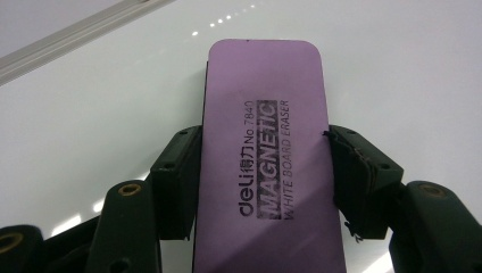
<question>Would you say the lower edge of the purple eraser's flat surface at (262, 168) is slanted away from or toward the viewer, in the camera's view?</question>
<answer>Toward</answer>
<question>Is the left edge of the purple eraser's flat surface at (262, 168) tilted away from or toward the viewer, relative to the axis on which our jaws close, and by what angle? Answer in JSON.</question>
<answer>{"direction": "toward", "degrees": 1}</answer>
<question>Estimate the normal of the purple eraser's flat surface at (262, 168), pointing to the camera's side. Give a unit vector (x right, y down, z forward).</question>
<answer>[0.02, -0.35, -0.94]</answer>
